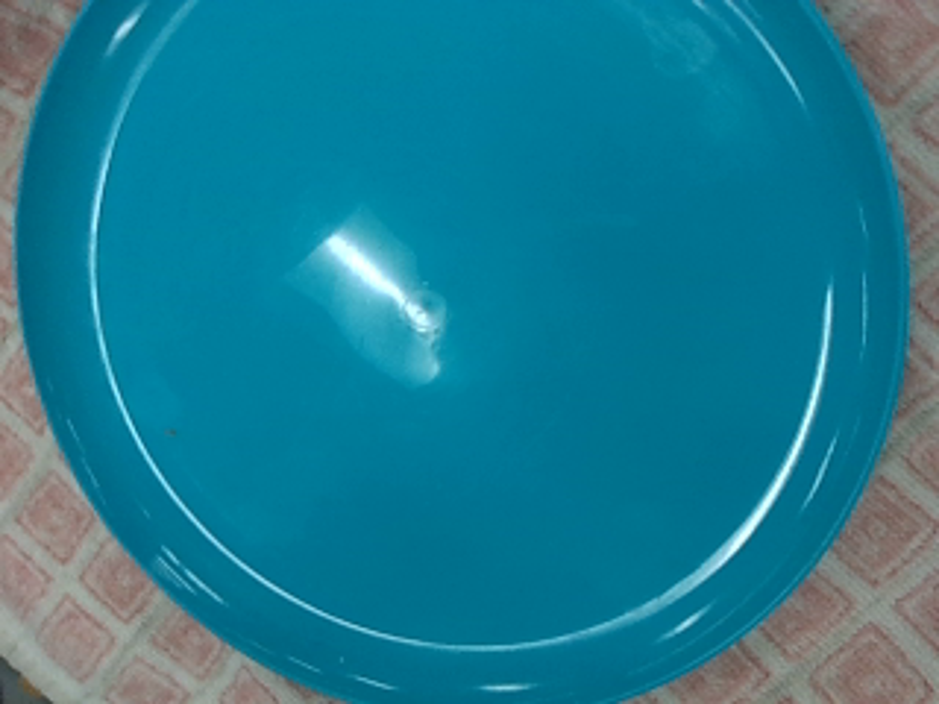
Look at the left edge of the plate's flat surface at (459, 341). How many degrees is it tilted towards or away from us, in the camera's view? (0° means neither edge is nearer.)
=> away from us by 16 deg
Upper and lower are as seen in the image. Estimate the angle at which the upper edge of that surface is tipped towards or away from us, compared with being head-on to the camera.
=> towards us by 11 deg
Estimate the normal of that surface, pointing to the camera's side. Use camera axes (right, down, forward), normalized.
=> [-0.26, 0.19, -0.95]
